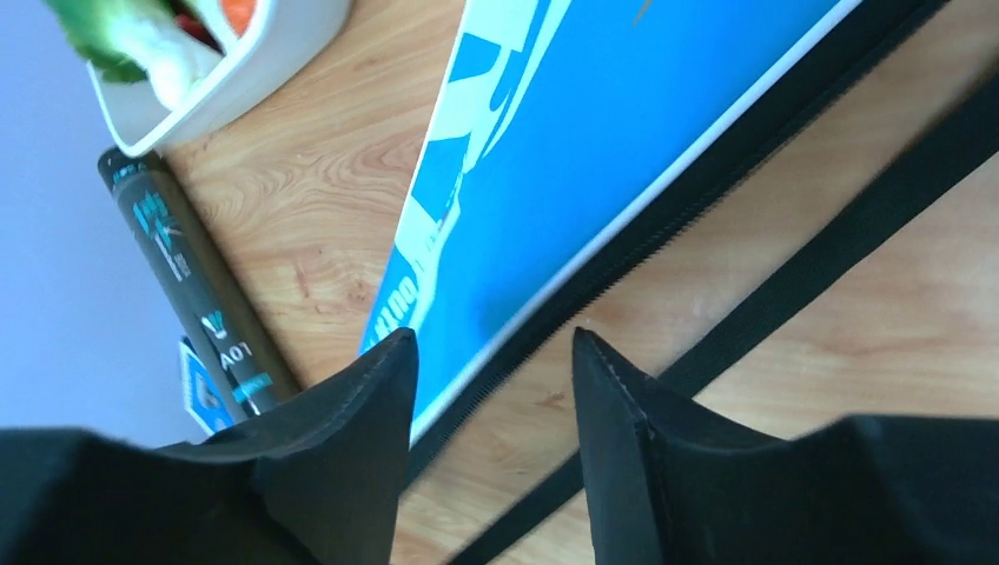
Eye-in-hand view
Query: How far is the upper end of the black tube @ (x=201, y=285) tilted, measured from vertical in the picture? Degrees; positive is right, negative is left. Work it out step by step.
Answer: Ends: upper (x=126, y=144); lower (x=268, y=410)
Result: -28
